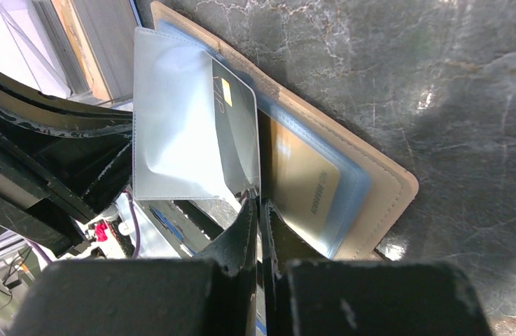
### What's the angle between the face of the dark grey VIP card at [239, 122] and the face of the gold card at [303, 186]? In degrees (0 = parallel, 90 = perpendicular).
8 degrees

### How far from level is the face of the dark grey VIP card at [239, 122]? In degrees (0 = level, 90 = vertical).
8 degrees

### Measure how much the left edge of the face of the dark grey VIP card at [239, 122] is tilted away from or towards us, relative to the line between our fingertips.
away by 55 degrees

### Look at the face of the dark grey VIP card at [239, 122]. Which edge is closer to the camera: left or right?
right

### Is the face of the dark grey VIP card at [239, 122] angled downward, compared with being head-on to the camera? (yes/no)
yes

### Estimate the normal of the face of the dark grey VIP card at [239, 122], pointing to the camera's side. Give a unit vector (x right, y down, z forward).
(-0.83, 0.30, -0.47)

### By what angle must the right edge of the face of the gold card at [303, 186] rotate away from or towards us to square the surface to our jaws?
turn it away from us by 48 degrees

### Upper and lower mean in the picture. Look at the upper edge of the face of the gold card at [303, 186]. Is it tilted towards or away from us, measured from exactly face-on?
towards

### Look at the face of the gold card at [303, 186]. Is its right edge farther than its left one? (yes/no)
no

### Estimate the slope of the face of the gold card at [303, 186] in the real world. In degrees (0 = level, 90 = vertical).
3 degrees

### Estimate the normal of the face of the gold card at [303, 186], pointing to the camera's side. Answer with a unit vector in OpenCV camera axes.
(-0.75, 0.39, -0.54)

